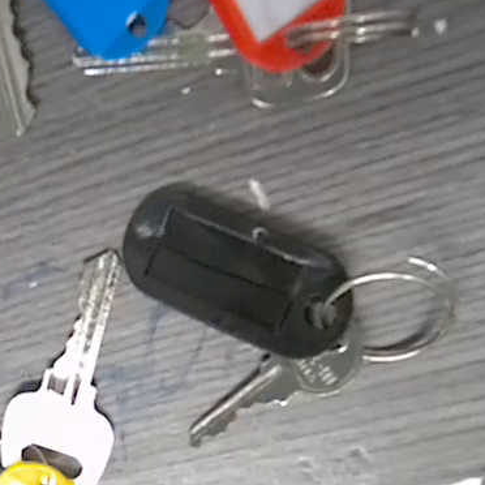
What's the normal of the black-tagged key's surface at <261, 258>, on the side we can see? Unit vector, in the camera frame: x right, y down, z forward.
x=-0.08, y=0.00, z=-1.00
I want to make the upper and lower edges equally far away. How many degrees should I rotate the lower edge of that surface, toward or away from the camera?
Turn it toward the camera by 1 degree.
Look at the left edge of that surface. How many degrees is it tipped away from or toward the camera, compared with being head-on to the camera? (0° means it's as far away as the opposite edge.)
Away from the camera by 4 degrees.
